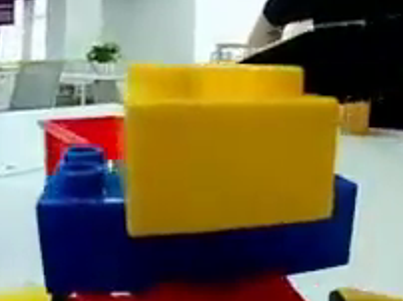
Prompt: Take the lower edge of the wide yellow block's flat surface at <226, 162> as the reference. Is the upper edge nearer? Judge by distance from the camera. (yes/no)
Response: Yes

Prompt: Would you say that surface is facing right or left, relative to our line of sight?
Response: Right

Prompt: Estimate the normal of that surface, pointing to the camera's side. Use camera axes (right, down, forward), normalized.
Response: (0.20, 0.22, -0.95)

